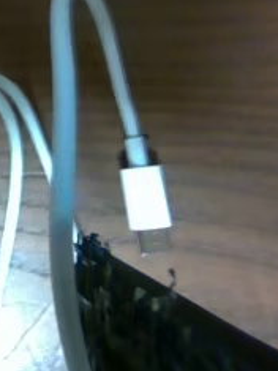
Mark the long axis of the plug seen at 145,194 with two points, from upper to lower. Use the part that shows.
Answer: 134,136 and 156,254
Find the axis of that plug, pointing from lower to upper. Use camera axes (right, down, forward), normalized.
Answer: (-0.13, -0.96, -0.25)
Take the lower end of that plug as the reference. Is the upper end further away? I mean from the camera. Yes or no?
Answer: no
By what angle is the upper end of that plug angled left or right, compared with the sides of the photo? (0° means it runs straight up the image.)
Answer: 10° left
